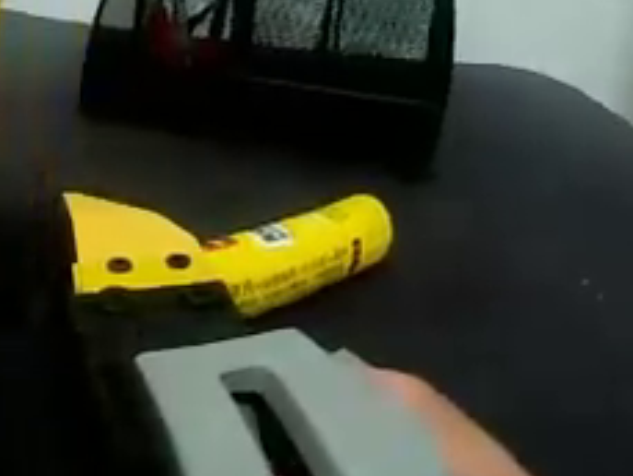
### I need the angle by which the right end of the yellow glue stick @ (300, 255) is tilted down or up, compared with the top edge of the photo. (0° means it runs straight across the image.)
up by 18 degrees

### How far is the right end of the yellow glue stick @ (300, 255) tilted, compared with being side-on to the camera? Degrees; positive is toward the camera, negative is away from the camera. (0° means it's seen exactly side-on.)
-47

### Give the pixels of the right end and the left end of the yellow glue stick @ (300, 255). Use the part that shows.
(391, 222) and (207, 281)

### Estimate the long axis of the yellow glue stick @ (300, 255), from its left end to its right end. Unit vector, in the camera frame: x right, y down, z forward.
(0.66, -0.17, 0.73)

